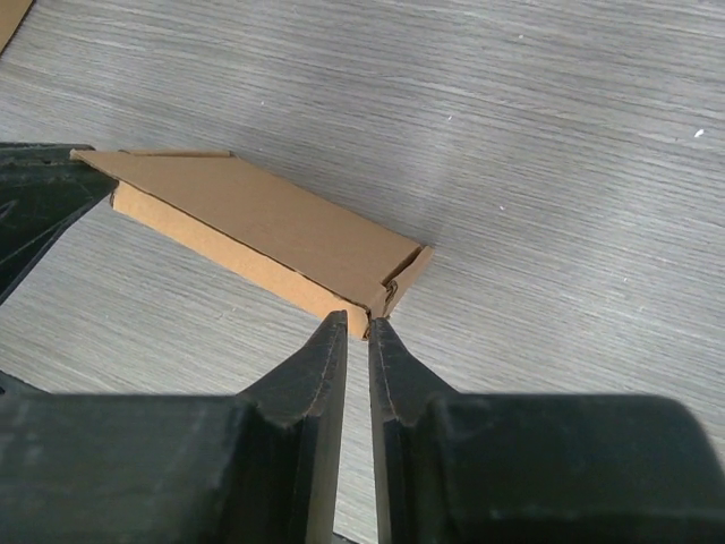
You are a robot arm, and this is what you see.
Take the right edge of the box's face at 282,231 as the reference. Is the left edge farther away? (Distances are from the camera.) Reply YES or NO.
NO

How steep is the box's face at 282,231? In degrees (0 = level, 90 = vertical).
82°

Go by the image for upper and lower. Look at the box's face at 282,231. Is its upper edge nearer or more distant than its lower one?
more distant

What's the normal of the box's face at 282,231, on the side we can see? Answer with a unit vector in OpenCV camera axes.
x=0.33, y=-0.85, z=-0.41

